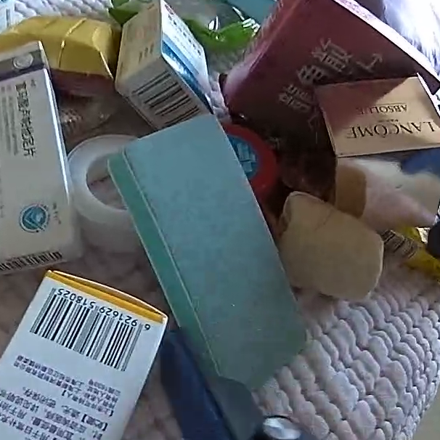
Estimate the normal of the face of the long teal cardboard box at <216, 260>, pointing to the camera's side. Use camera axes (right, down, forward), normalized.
x=0.57, y=-0.19, z=-0.80

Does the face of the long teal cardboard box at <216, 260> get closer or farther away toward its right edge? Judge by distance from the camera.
farther away

